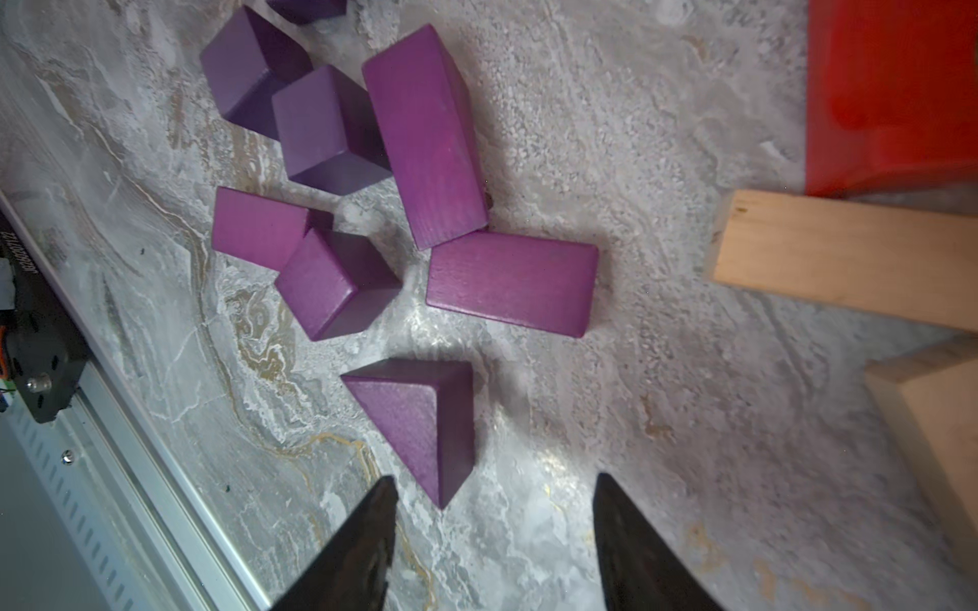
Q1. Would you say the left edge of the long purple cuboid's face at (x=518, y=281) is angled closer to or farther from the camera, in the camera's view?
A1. farther from the camera

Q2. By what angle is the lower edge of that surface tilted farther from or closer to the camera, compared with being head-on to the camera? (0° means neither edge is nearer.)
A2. 0°

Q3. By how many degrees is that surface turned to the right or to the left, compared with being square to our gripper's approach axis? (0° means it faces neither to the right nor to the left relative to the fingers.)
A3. to the left by 21°

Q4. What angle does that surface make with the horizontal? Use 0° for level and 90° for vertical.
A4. 0°

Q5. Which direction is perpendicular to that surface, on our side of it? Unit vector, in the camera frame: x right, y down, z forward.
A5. [-0.34, 0.06, -0.94]

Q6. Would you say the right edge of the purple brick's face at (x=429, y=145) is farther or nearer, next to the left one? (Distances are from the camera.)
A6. nearer

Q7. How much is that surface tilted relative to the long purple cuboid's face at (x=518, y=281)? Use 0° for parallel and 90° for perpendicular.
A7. 8°

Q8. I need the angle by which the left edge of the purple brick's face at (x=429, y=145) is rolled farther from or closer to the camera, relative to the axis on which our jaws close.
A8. farther from the camera by 17°

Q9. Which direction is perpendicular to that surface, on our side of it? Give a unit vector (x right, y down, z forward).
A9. [-0.31, 0.20, -0.93]

